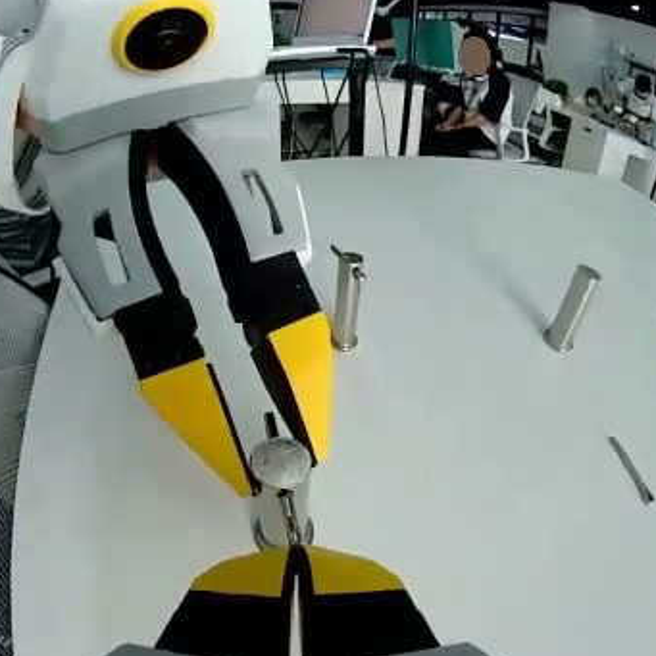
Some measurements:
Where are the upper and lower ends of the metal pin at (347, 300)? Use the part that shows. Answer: (352, 248) and (341, 351)
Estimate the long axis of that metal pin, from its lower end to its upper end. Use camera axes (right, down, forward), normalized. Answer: x=0.06, y=-0.76, z=-0.65
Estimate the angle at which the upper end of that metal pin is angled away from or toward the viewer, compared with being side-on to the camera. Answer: Toward the viewer by 37 degrees
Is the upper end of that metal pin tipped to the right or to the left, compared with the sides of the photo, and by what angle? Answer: To the right by 6 degrees
